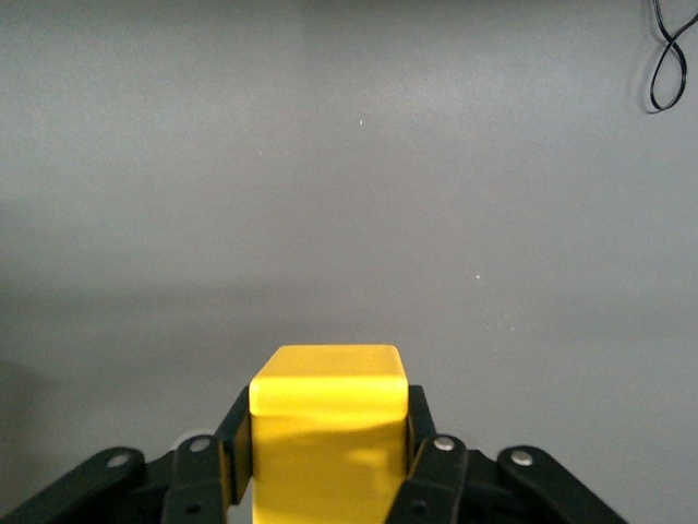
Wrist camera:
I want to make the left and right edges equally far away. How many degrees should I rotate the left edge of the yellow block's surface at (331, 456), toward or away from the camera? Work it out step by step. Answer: Normal (right, down, forward): [-0.03, 0.04, -1.00]
Result: turn it 4° toward the camera
